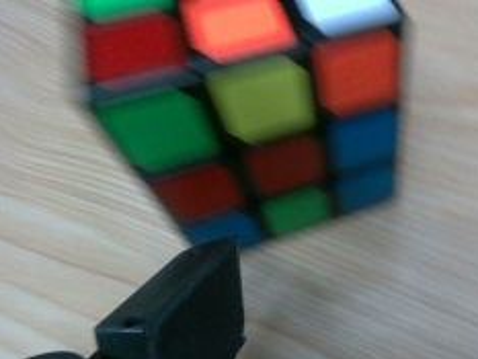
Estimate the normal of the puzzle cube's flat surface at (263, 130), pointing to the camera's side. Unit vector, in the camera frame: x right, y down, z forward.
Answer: x=0.21, y=0.73, z=-0.65
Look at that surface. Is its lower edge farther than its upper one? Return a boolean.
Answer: True
